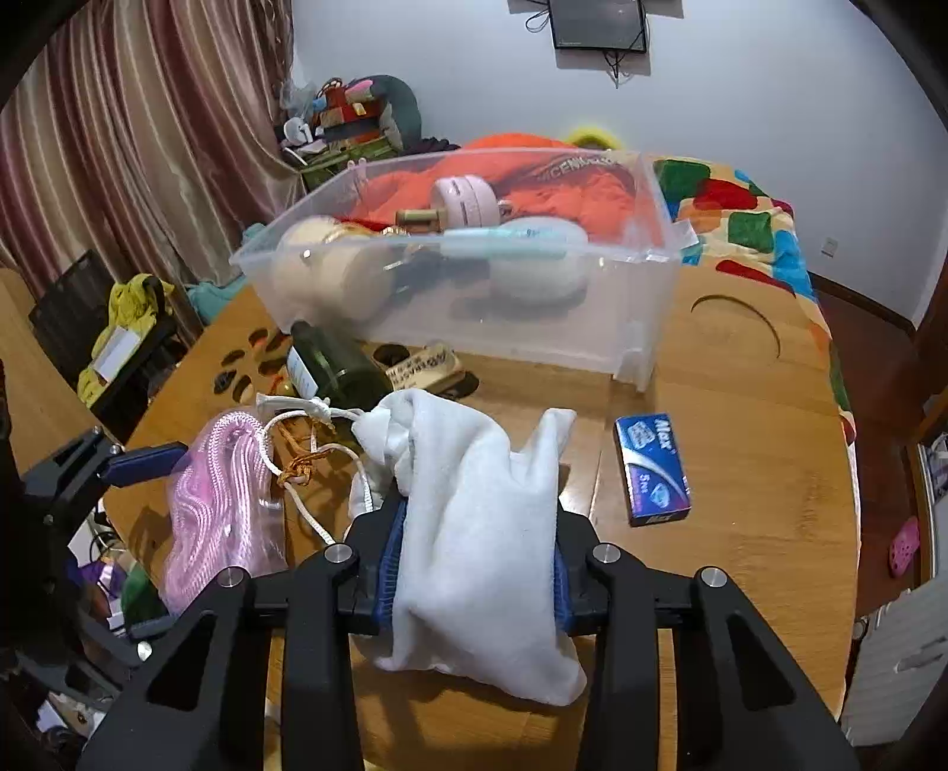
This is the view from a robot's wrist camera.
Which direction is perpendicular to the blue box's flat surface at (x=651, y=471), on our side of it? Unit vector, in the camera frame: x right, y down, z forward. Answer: (-0.17, -0.60, -0.78)
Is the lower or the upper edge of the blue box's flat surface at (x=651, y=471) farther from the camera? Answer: Upper.
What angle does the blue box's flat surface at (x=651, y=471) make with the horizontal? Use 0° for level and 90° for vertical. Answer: 3 deg.
